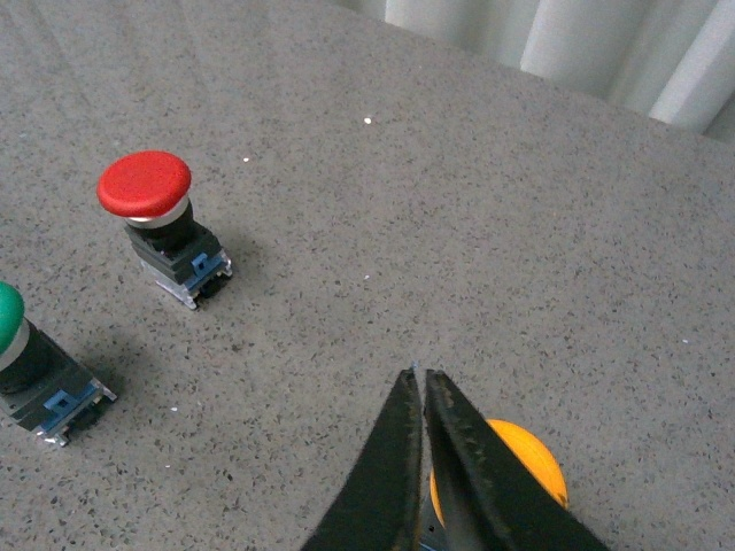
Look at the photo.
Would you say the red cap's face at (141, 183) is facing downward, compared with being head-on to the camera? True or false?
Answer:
False
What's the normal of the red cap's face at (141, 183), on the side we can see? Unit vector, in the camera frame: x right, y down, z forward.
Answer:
x=0.09, y=-0.54, z=-0.84
